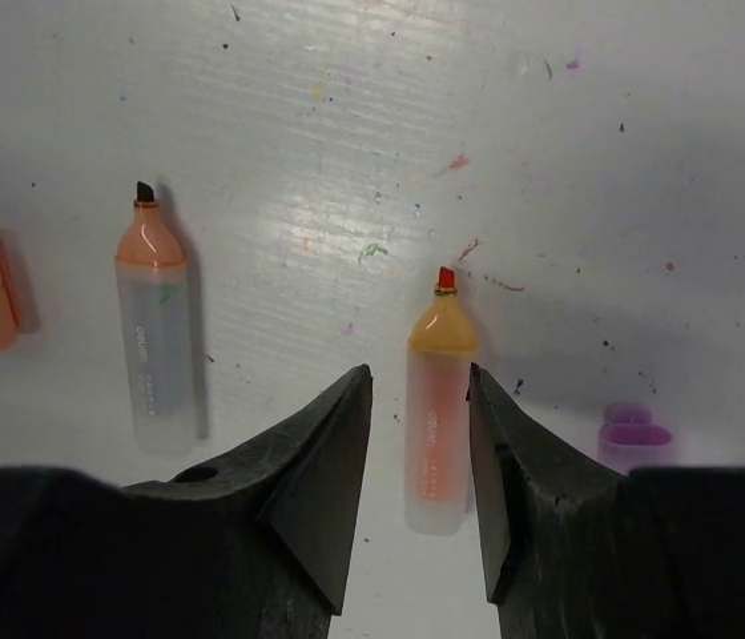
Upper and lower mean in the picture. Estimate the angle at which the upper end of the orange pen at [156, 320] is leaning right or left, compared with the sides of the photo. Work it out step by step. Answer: Ends: upper [144, 183]; lower [169, 456]
Result: left by 5°
